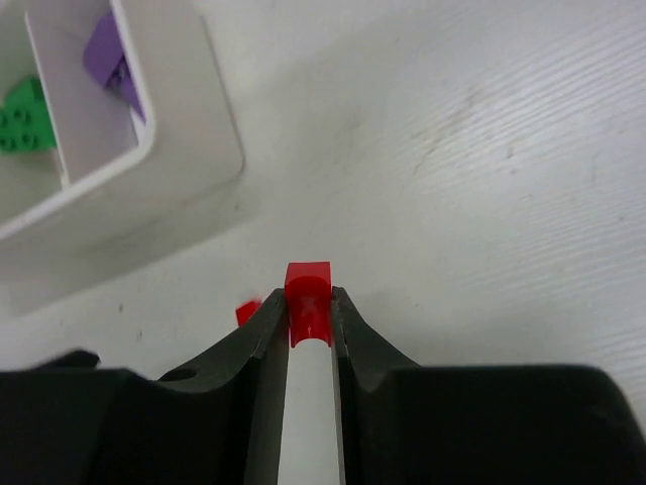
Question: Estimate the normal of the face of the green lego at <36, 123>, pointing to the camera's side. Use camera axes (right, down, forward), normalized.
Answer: (0.04, 0.27, -0.96)

